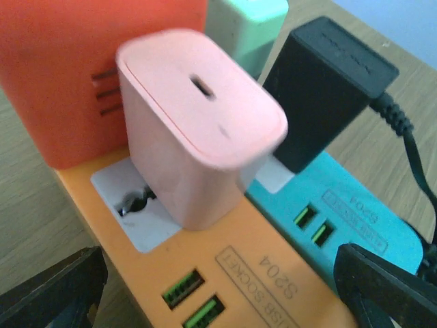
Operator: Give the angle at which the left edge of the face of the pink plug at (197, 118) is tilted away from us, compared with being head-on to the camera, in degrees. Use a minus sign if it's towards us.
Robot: -8
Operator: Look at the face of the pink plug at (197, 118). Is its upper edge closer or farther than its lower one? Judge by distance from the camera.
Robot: Farther
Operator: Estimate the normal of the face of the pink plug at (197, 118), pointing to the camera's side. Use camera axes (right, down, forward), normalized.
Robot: (0.17, -0.48, -0.86)
